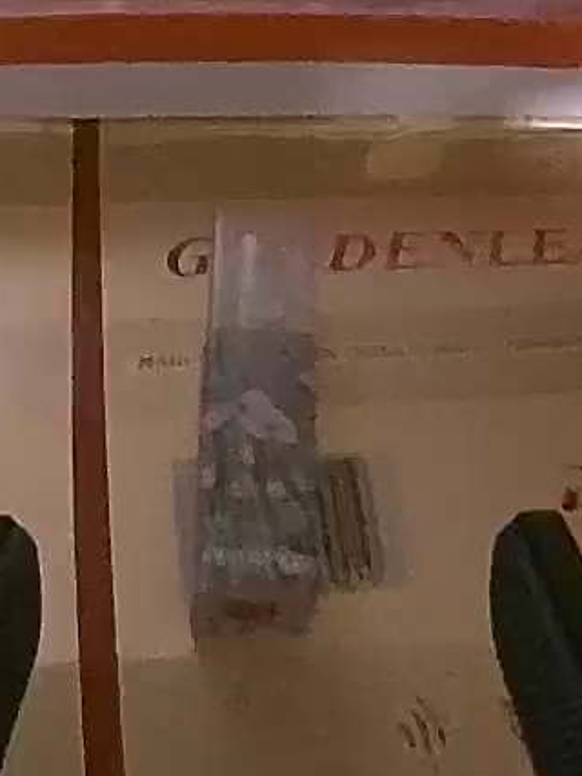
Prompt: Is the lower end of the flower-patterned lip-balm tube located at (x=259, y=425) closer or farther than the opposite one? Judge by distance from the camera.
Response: Closer.

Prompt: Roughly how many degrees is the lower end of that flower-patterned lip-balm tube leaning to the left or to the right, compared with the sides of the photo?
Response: To the left by 1°.

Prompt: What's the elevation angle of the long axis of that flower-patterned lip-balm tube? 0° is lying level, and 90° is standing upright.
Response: 3°.

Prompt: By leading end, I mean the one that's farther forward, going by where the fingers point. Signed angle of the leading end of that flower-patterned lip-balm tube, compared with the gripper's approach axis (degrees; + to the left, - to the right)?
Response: 0

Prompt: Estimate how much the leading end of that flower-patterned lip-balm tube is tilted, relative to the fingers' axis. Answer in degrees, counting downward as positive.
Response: -35

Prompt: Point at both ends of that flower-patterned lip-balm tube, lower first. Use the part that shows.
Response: (x=257, y=639) and (x=261, y=211)

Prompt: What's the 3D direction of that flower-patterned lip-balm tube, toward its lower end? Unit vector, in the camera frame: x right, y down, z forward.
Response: [0.01, 0.84, -0.54]

